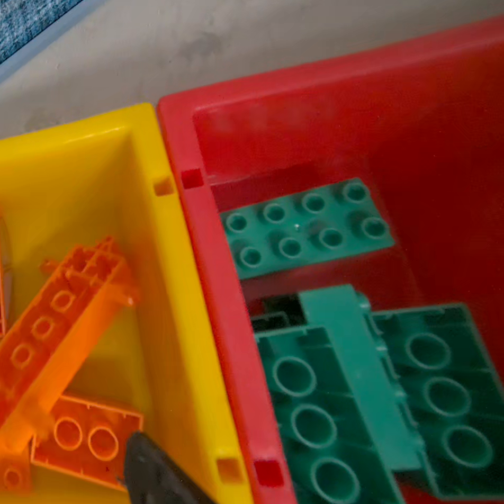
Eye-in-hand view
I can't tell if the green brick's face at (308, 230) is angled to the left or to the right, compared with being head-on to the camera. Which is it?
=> Right.
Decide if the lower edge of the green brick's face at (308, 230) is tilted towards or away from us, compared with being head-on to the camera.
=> Towards.
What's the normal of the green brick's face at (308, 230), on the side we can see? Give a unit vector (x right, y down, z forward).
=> (0.35, -0.26, -0.90)
